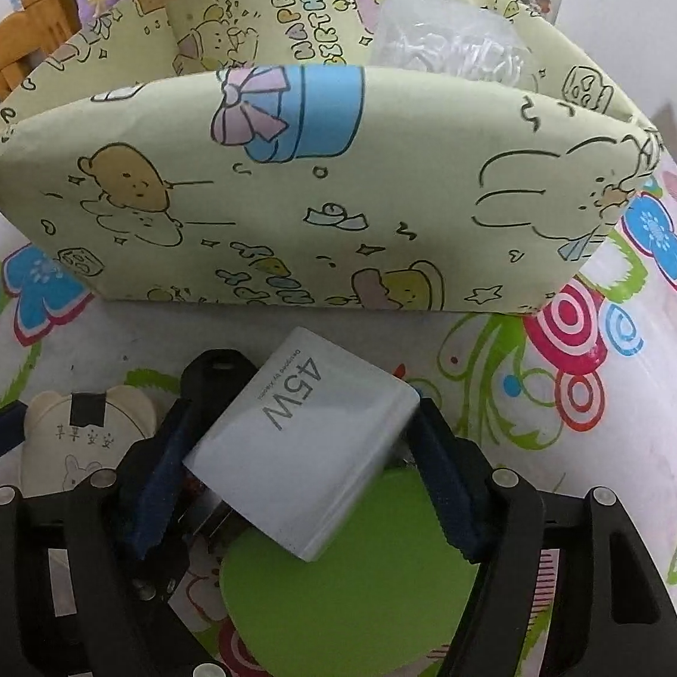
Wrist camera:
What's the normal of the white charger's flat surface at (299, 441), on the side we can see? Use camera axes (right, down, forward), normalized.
(-0.03, -0.51, -0.86)
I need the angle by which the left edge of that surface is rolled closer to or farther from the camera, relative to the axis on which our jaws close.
Farther by 6°.
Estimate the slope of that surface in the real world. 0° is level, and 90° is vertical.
10°.
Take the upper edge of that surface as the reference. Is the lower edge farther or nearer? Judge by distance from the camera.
Nearer.
